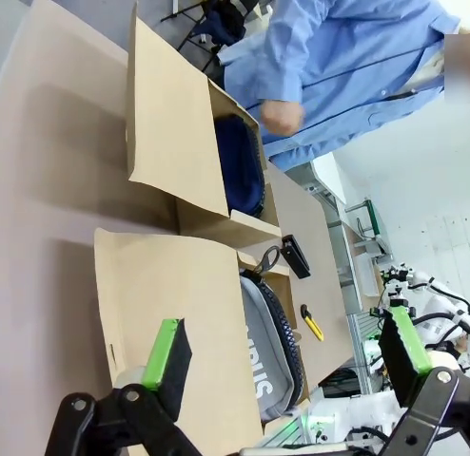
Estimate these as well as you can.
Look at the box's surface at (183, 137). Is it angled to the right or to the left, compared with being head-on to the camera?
To the right
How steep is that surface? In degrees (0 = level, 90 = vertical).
6°
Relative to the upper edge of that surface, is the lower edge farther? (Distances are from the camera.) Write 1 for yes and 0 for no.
0
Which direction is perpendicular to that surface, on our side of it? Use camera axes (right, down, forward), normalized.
(0.89, -0.26, -0.38)
